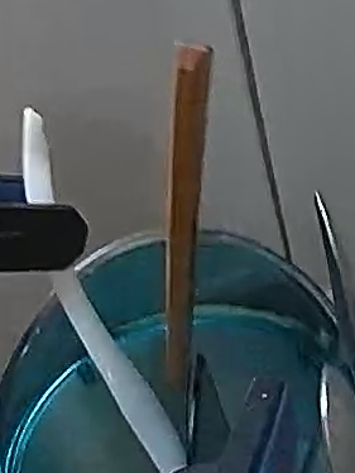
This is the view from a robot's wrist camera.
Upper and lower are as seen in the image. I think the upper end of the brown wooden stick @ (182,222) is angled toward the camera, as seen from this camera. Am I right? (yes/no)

yes

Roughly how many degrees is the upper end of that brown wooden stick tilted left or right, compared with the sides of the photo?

right by 3°

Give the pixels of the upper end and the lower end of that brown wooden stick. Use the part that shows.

(195,45) and (176,400)

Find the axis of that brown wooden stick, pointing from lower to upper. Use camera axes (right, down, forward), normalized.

x=0.05, y=-0.93, z=-0.36

